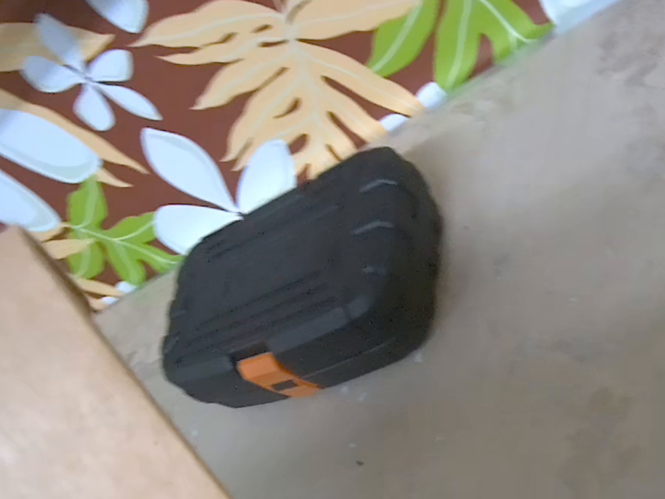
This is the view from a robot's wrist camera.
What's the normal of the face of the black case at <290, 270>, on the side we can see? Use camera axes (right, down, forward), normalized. (-0.67, -0.51, -0.53)
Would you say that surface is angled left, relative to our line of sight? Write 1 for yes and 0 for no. 1
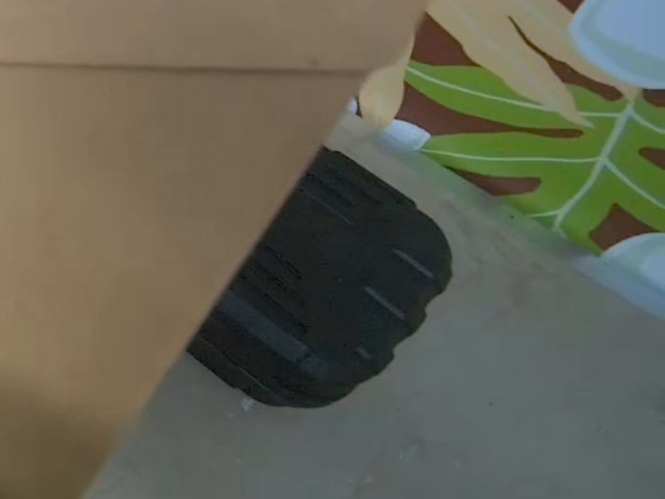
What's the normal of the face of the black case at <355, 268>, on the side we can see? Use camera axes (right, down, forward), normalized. (0.57, -0.41, -0.71)
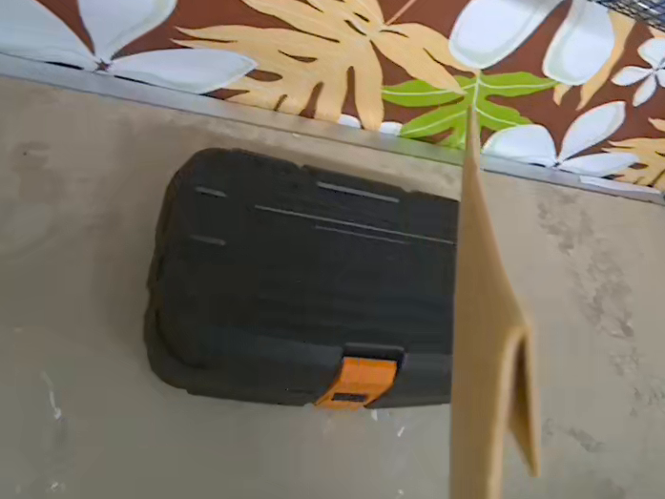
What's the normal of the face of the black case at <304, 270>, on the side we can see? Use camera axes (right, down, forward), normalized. (0.40, -0.50, -0.77)
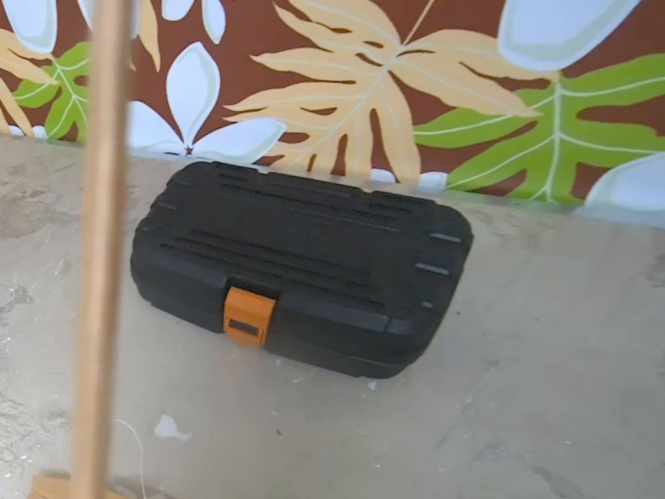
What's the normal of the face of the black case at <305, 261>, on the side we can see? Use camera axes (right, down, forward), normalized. (0.18, -0.71, -0.68)
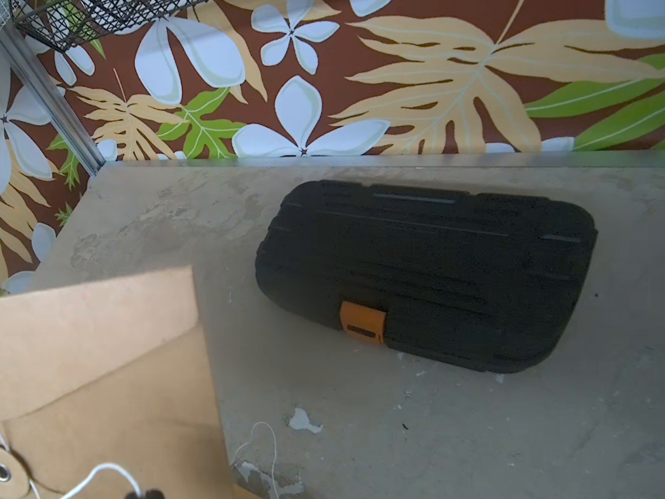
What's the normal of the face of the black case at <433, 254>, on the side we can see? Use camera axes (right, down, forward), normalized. (-0.11, -0.58, -0.81)
